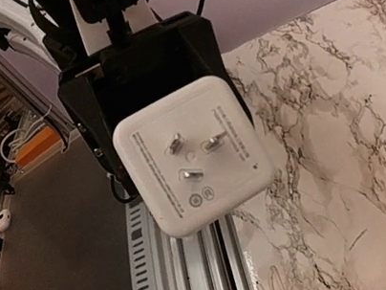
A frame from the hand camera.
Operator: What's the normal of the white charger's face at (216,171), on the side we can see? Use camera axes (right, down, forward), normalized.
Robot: (0.07, -0.13, -0.99)
